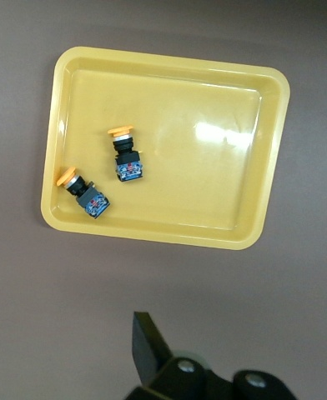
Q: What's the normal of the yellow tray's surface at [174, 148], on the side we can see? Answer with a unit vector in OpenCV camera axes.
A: [0.27, 0.14, -0.95]
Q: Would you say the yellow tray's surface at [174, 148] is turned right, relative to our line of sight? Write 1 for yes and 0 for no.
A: 1
